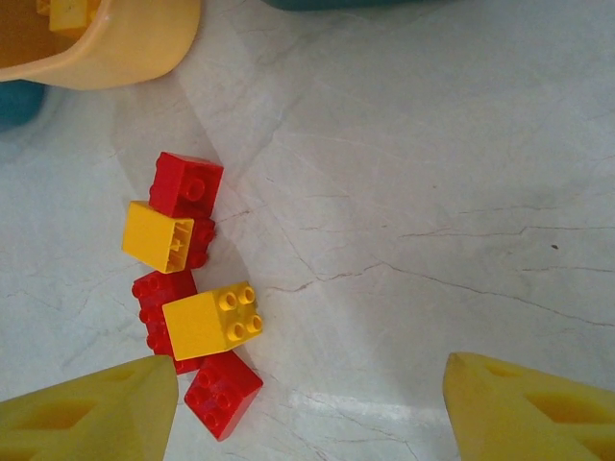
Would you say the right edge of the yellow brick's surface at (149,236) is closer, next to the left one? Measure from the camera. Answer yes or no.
yes
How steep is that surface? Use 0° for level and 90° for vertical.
0°
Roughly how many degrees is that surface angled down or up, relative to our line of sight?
5° down
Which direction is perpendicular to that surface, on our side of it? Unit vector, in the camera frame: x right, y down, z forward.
(-0.46, 0.04, -0.89)
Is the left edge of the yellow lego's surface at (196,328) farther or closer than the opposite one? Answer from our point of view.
farther
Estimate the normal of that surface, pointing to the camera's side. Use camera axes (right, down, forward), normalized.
(-0.45, 0.05, -0.89)
